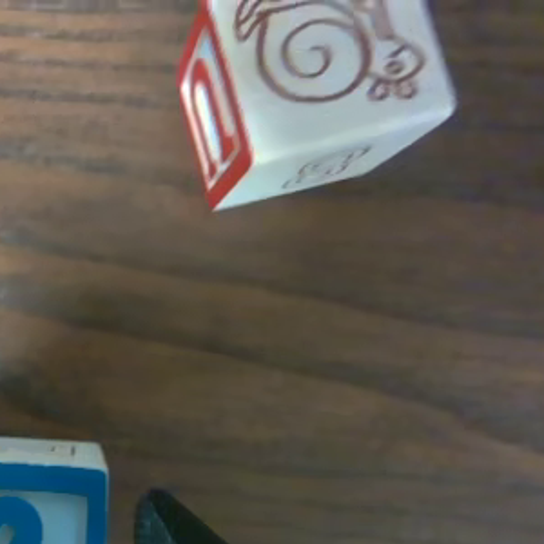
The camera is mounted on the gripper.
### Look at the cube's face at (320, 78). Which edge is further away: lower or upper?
The upper edge.

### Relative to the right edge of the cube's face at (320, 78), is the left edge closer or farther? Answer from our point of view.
Closer.

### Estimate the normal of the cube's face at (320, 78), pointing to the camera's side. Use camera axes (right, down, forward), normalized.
x=0.29, y=-0.13, z=-0.95

